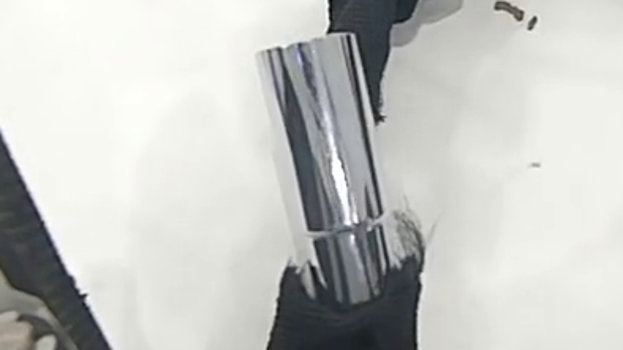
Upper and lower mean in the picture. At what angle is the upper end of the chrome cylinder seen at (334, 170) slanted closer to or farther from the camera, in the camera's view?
Closer to the camera by 1°.
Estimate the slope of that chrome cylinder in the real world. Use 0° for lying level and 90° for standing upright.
25°.
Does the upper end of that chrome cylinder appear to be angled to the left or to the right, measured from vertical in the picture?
To the left.
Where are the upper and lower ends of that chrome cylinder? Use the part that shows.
(310, 37) and (358, 304)
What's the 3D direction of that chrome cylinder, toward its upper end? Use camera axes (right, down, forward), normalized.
(-0.18, -0.98, -0.02)
